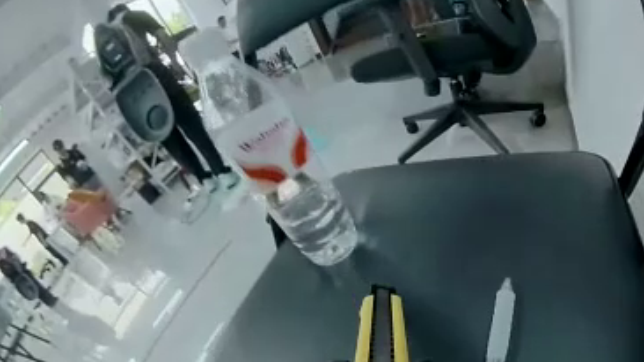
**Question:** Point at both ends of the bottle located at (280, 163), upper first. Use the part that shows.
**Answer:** (210, 57) and (347, 256)

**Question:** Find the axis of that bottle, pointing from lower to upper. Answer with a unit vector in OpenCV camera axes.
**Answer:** (-0.48, -0.76, -0.43)

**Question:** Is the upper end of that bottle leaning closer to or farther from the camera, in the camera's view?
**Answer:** closer to the camera

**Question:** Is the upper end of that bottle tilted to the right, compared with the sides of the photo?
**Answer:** no

